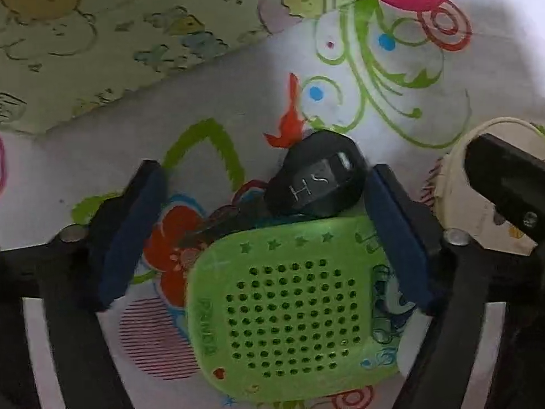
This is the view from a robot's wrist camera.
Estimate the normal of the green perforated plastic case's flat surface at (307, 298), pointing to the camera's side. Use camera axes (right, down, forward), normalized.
(0.03, -0.01, -1.00)
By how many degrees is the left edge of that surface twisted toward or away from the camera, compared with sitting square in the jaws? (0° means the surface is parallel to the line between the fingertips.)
1 degree away
